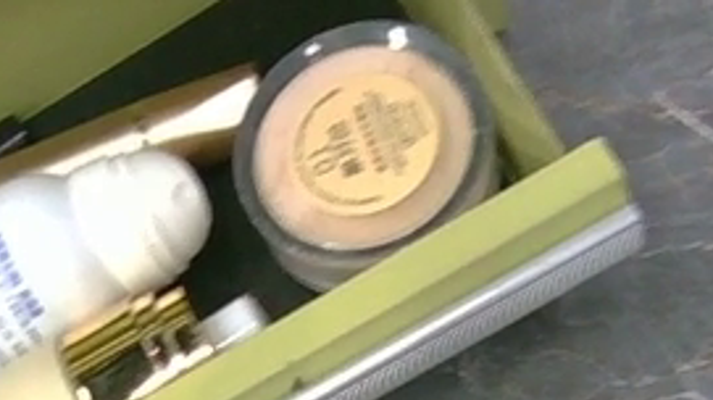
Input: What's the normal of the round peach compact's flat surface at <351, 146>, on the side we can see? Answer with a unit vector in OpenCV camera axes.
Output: [-0.22, -0.46, -0.86]
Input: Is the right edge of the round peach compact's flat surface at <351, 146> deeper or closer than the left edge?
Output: Closer.
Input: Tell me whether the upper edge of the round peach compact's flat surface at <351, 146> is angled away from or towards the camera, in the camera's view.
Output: Away from the camera.
